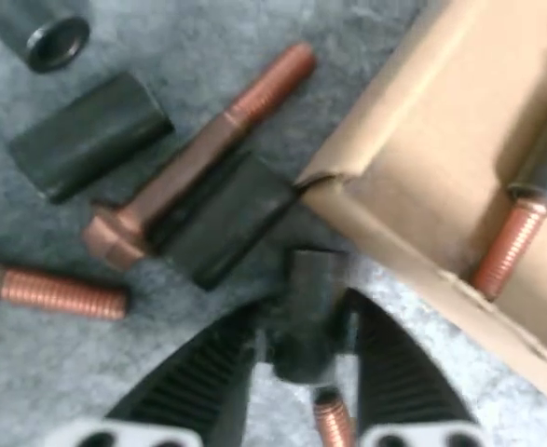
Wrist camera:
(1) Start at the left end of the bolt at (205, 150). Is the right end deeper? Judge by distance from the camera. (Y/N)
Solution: Y
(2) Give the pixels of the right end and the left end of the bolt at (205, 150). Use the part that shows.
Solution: (312, 48) and (94, 256)
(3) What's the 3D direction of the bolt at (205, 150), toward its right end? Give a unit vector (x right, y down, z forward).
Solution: [0.68, -0.72, 0.14]
